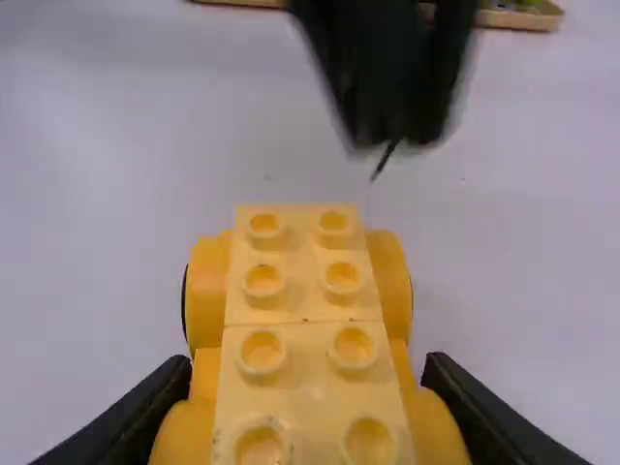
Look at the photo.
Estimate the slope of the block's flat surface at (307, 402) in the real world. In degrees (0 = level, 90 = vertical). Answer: 3°
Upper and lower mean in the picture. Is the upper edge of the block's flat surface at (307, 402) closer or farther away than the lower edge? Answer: Farther away
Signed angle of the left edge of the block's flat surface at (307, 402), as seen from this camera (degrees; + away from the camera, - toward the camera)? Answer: -1
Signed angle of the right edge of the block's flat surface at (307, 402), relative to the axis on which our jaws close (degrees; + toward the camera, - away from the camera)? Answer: -2
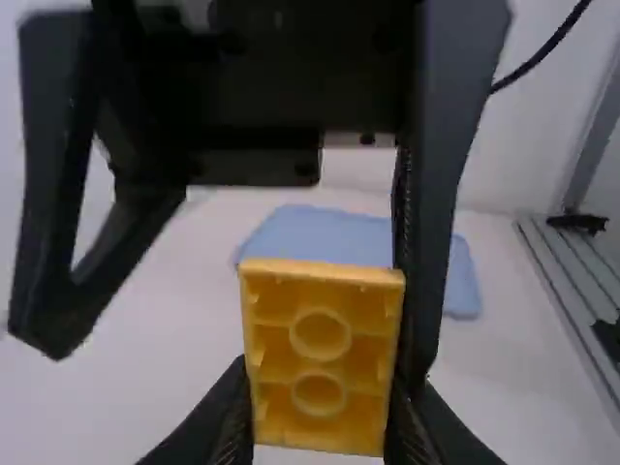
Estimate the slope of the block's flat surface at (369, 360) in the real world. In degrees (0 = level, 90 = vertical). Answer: 83°
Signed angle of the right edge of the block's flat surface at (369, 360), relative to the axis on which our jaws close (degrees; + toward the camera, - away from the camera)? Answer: 6
